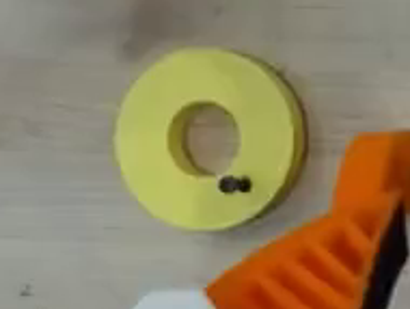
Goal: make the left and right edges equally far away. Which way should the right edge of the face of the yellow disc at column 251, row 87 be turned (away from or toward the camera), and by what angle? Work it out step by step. Normal (right, down, forward): [-0.47, 0.02, -0.88]
Result: Turn it 25 degrees away from the camera.
